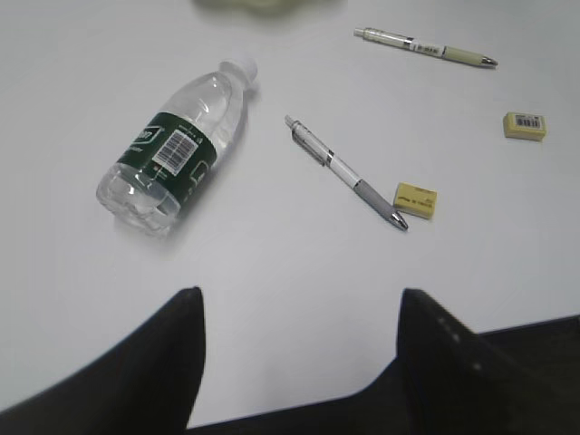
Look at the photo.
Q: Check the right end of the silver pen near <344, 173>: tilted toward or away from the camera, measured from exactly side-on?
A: toward the camera
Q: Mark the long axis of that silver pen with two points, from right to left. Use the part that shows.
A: <407, 229> and <284, 119>
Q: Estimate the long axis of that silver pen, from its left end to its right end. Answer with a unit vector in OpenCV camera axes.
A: [0.67, 0.67, -0.30]
